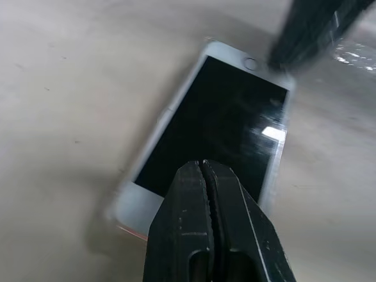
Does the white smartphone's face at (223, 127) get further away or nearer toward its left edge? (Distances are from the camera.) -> nearer
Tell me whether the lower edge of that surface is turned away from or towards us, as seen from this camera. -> towards
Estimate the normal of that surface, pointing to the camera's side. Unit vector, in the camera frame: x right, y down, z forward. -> x=0.20, y=-0.52, z=-0.83
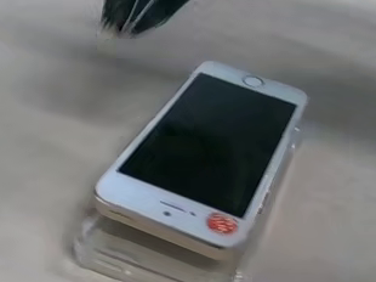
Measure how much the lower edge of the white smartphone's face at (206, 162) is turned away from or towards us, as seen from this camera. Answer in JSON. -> {"direction": "towards", "degrees": 52}
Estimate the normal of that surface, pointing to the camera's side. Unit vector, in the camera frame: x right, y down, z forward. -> x=0.16, y=-0.80, z=-0.57
